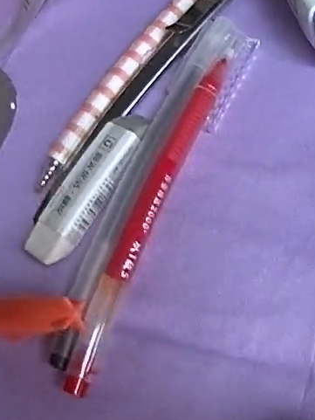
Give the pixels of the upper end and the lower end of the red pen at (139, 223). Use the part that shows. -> (226, 59) and (71, 394)
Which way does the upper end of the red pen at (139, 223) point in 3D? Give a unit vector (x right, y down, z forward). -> x=0.41, y=-0.86, z=0.30
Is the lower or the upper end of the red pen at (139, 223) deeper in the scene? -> the upper end
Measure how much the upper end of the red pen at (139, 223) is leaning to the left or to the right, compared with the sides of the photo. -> to the right by 25 degrees
